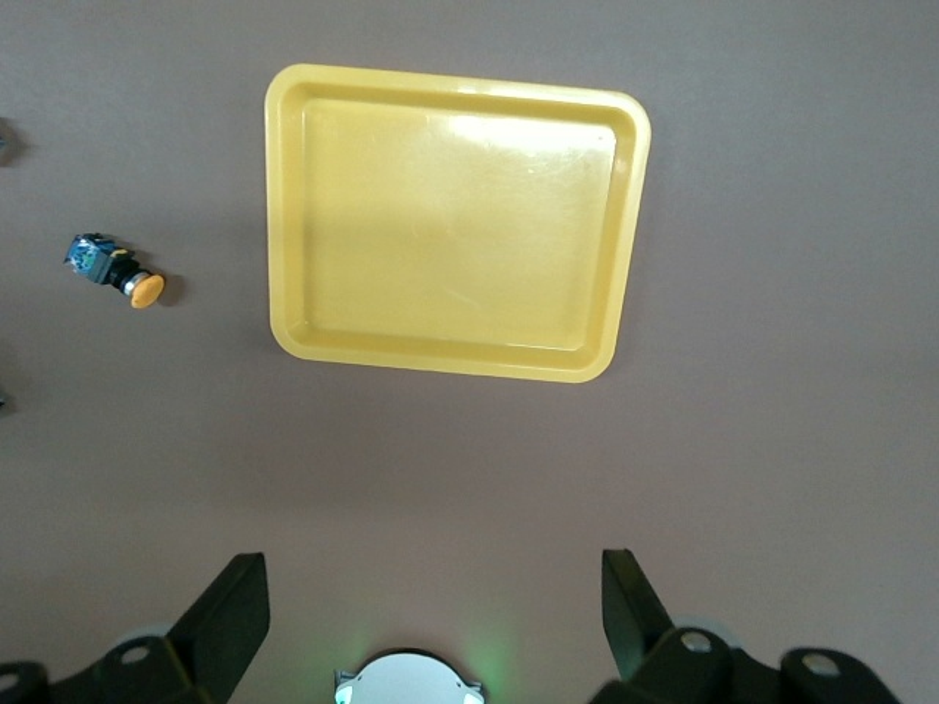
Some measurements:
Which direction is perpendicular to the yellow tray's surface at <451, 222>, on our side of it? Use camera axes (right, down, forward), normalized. x=-0.04, y=0.32, z=-0.95
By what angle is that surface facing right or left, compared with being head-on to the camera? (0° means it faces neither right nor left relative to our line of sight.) Left by 4°
